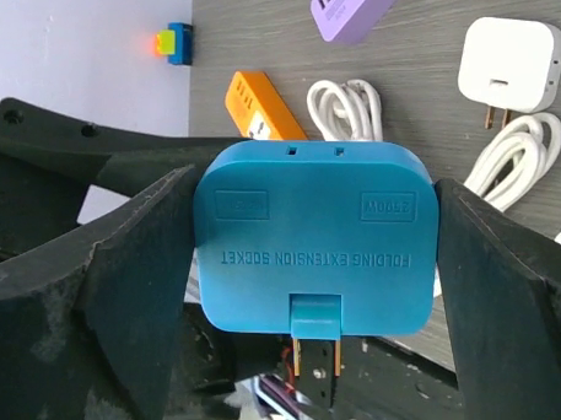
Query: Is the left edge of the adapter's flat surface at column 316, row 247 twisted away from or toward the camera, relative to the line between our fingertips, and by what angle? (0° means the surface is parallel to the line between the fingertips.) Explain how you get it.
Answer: Normal (right, down, forward): (-0.17, 0.41, -0.90)
Line between the fingertips: (1.00, 0.01, -0.08)
Result: away by 5°
